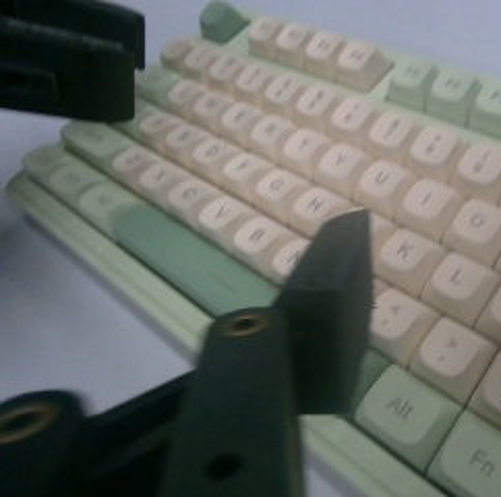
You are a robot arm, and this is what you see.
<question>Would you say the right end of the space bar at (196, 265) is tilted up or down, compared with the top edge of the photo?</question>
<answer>Down</answer>
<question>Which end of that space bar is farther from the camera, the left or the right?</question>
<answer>Left</answer>
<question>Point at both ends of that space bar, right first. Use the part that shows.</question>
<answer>(265, 308) and (119, 215)</answer>
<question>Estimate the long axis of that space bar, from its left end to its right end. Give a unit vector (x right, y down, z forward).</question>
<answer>(0.61, 0.37, -0.71)</answer>
